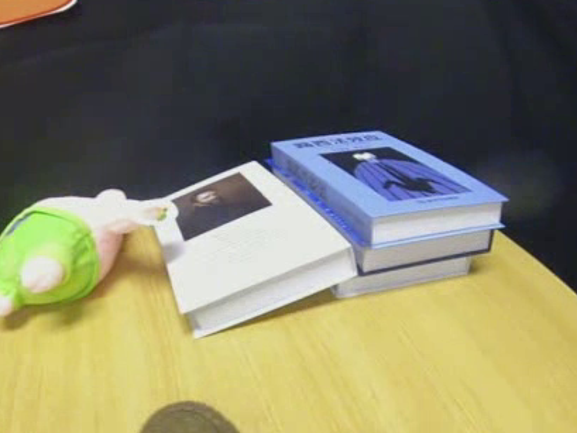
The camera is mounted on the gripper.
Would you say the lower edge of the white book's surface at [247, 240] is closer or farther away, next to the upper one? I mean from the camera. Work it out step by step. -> Normal (right, down, forward): (-0.29, -0.81, -0.51)
Result: closer
